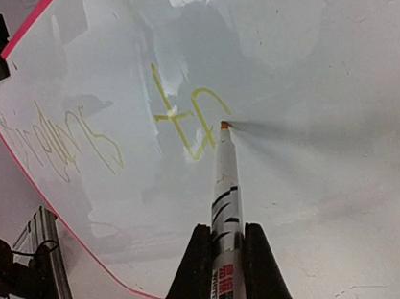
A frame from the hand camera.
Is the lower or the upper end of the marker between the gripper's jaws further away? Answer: upper
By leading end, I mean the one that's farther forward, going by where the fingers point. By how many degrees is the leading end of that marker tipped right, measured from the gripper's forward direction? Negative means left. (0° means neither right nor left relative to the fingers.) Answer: -1
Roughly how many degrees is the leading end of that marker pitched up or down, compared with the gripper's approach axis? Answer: down by 4 deg
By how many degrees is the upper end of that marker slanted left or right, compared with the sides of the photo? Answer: left by 1 deg
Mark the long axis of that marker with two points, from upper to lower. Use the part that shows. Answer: x=225, y=122 and x=227, y=298
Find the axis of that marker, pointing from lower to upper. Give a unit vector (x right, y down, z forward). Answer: [0.06, -0.59, 0.80]
